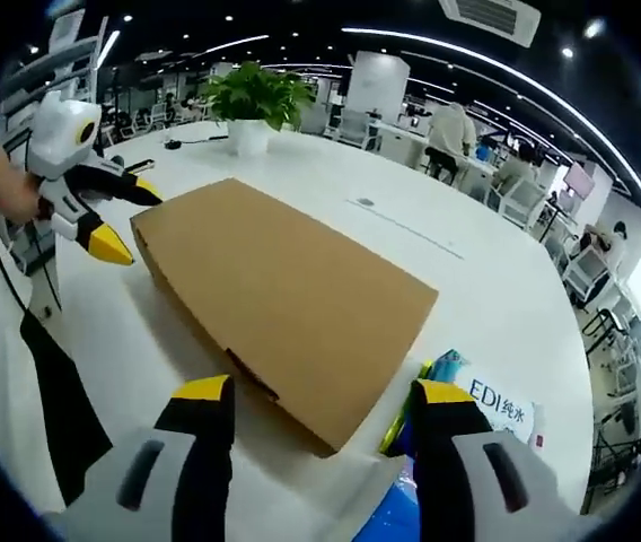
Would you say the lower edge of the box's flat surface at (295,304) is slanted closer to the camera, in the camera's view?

Yes.

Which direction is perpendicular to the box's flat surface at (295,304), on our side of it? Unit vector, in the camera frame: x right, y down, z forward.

[0.16, -0.73, -0.66]

